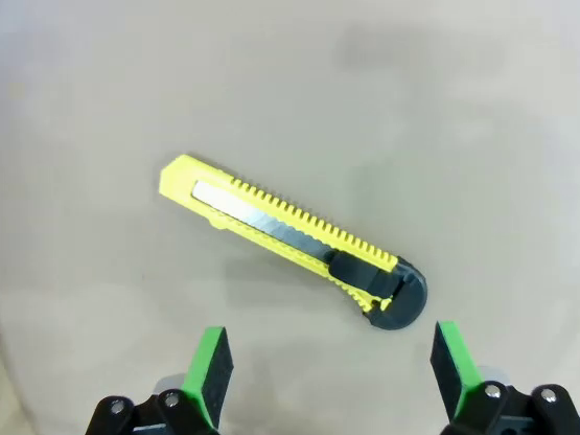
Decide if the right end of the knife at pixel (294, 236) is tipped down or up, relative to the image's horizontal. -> Down
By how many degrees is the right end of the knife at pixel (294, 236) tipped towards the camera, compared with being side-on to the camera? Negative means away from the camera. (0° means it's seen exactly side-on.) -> -4
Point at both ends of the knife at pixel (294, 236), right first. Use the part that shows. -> (425, 304) and (164, 165)
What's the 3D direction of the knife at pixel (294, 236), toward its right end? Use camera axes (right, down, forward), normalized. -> x=0.88, y=0.47, z=0.03
